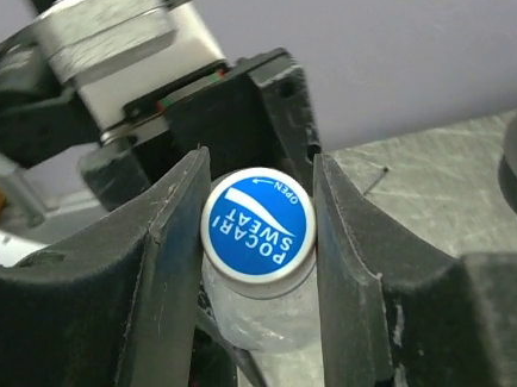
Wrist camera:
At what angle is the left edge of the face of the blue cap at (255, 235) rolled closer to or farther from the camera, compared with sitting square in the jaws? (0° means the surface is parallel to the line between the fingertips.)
6° farther
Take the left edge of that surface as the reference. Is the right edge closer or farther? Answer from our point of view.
closer
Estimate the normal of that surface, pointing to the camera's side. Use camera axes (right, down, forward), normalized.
(-0.15, -0.20, -0.97)
